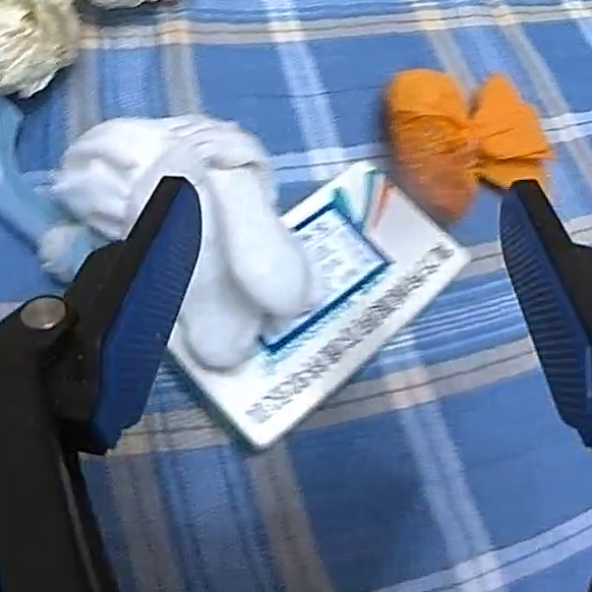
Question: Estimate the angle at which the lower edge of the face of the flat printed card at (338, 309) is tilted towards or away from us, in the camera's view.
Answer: towards us by 19°

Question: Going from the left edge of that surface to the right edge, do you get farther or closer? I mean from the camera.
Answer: farther

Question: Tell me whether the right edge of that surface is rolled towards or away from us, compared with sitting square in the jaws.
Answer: away from us

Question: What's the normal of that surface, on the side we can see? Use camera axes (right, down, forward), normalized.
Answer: x=0.14, y=-0.34, z=-0.93

